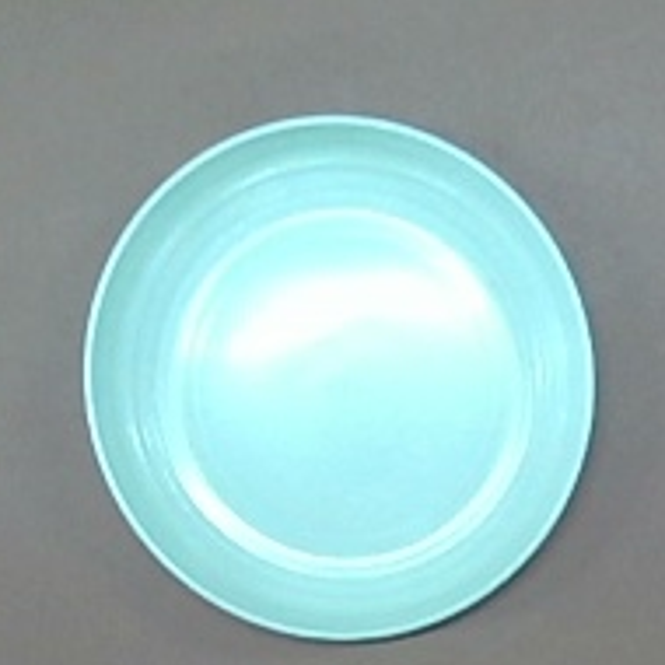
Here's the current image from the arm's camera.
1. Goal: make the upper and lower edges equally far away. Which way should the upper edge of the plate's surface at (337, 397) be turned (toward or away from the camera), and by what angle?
Turn it 4° toward the camera.
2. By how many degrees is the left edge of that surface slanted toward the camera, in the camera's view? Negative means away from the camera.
-5
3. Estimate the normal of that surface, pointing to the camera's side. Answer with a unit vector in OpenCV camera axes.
x=-0.10, y=-0.11, z=-0.99
